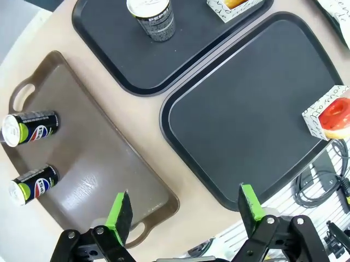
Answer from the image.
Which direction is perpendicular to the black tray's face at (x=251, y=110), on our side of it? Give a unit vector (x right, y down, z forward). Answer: x=-0.08, y=0.18, z=-0.98
